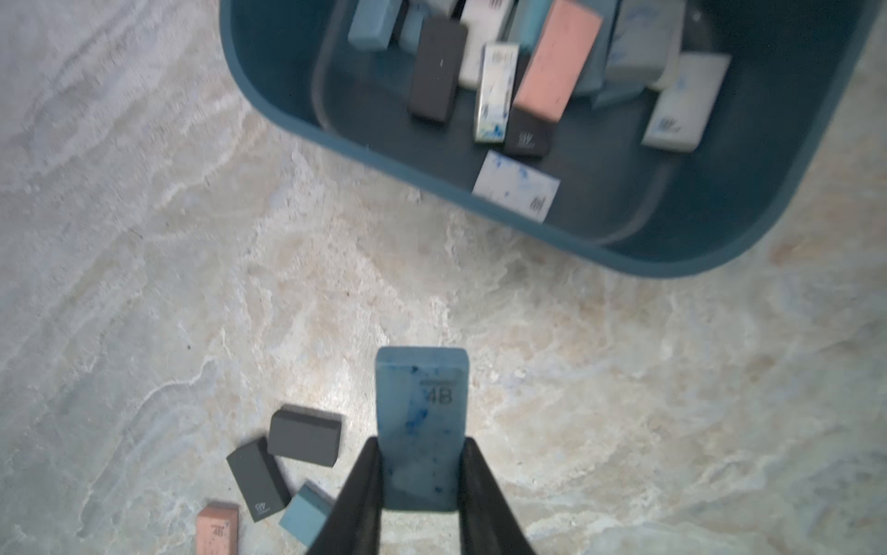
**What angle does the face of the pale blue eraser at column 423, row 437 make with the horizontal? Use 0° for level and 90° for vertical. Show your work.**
Normal (right, down, forward): (0.08, 0.20, -0.98)
Up: (-0.03, 0.03, -1.00)
Result: 12 degrees

